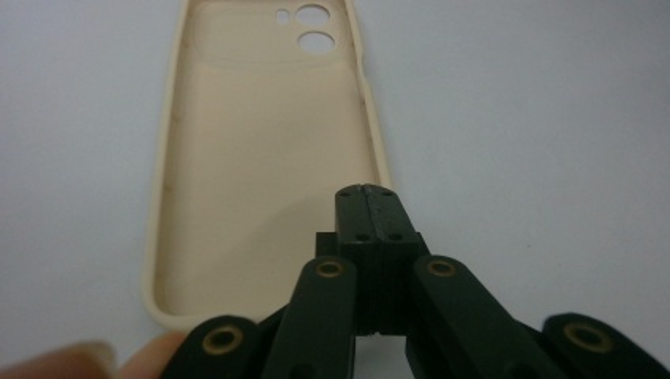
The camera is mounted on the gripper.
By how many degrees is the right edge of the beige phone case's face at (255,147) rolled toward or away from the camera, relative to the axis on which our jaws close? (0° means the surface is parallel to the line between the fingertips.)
away by 2 degrees
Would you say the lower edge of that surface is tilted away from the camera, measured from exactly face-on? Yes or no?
no
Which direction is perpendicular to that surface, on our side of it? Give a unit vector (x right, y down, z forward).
(0.04, -0.45, -0.89)
